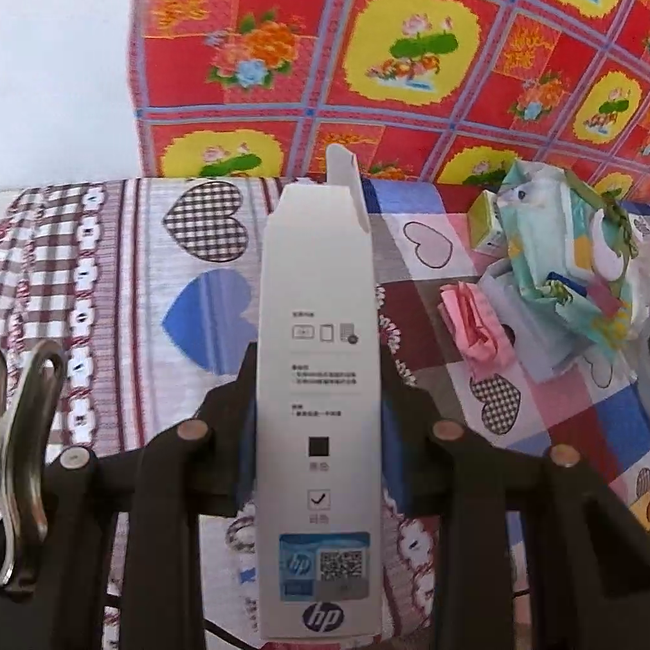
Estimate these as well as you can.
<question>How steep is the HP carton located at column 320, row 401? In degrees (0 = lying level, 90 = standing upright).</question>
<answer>10°</answer>
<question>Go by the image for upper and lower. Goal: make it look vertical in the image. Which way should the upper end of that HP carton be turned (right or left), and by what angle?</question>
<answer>0°</answer>
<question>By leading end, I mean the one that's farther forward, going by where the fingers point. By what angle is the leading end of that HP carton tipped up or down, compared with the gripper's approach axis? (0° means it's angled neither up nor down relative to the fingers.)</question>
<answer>up by 48°</answer>
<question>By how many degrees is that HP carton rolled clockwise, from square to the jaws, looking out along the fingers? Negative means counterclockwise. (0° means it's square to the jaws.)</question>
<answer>1</answer>
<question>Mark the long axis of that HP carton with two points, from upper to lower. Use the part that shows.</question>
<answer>column 320, row 151 and column 317, row 643</answer>
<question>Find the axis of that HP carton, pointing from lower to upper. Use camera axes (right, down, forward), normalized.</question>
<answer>x=0.00, y=-0.96, z=0.28</answer>
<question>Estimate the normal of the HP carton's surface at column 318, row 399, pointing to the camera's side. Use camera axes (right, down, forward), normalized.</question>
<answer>x=0.06, y=-0.28, z=-0.96</answer>
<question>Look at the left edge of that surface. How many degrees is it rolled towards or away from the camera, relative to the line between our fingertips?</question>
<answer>towards by 1°</answer>
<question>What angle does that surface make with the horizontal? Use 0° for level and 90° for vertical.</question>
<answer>14°</answer>
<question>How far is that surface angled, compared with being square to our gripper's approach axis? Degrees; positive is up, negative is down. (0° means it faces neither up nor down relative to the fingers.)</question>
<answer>42</answer>
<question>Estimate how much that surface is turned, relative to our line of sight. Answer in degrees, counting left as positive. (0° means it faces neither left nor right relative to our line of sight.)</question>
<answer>-2</answer>
